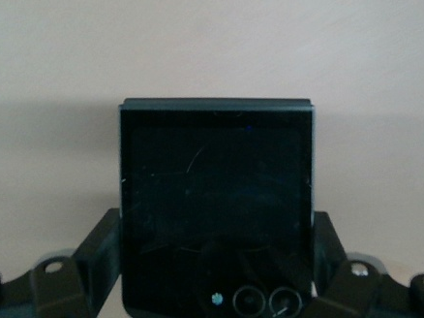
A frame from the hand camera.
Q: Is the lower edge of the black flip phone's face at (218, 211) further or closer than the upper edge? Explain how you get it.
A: Normal (right, down, forward): (-0.14, 0.18, -0.97)
Result: Further
